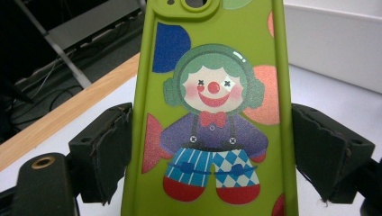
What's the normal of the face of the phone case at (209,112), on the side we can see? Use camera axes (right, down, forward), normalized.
[-0.04, -0.24, -0.97]
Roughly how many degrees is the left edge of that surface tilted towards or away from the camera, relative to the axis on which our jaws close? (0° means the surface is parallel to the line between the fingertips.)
away by 2 degrees
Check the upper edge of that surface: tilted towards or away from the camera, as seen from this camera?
away
